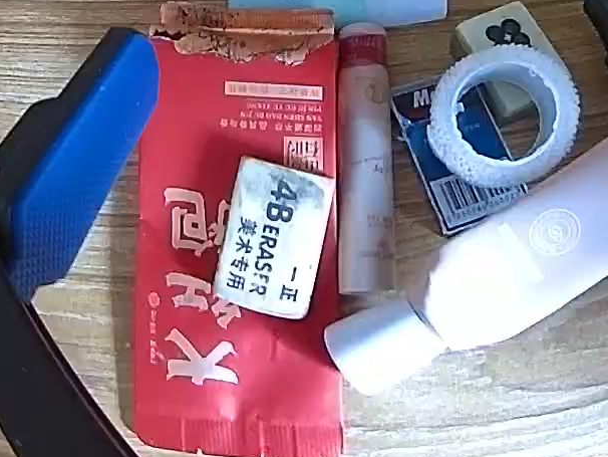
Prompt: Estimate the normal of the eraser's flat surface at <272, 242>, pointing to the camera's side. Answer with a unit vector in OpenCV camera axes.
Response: x=-0.01, y=0.14, z=-0.99

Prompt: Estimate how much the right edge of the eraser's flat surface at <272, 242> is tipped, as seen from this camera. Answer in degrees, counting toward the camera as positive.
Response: 4

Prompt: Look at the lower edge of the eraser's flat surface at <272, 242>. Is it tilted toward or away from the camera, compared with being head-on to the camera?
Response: away

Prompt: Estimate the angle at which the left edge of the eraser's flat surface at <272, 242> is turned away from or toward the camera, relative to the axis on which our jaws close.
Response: 9° toward

